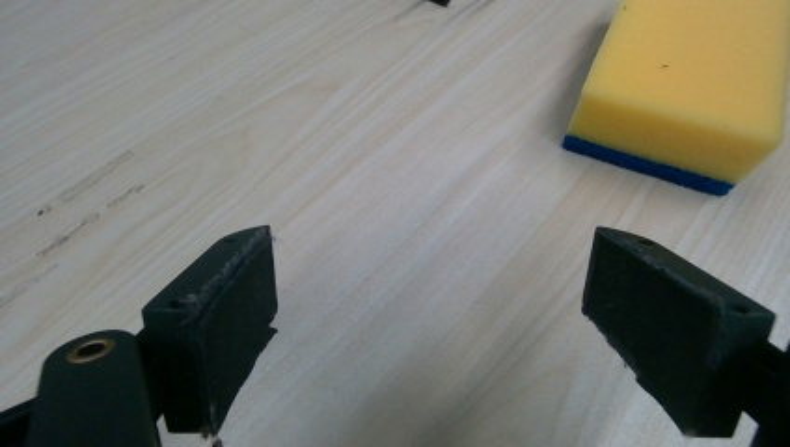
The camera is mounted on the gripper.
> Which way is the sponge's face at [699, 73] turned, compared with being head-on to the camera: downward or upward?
Up
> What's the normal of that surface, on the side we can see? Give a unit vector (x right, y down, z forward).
x=-0.08, y=-0.51, z=-0.86
